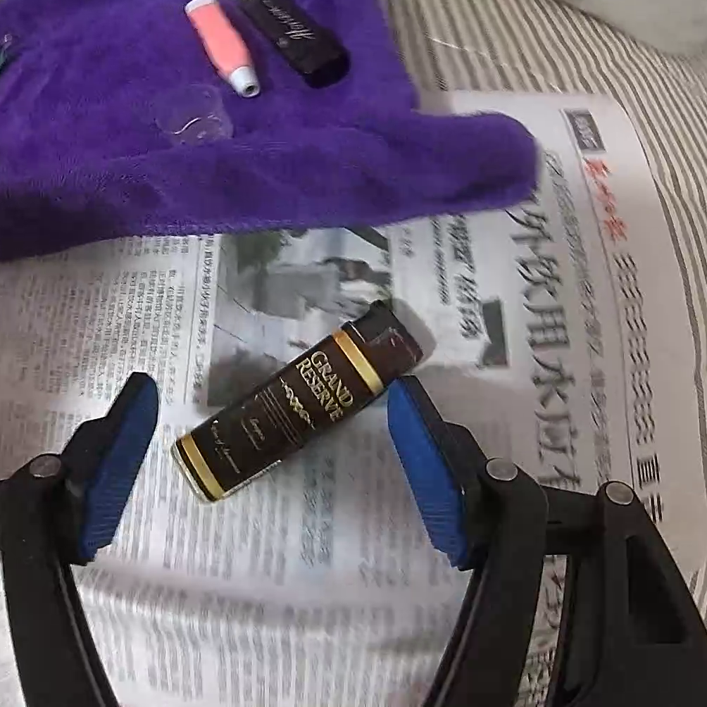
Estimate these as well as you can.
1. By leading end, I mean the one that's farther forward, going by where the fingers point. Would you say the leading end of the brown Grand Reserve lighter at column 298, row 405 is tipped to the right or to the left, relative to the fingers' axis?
to the right
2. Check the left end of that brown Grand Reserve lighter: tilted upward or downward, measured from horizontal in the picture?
downward
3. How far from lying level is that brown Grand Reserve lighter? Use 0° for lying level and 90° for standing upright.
3 degrees
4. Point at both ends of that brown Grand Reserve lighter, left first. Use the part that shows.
column 188, row 480 and column 403, row 324
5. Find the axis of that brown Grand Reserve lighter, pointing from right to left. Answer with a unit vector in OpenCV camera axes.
(-0.78, 0.60, -0.18)
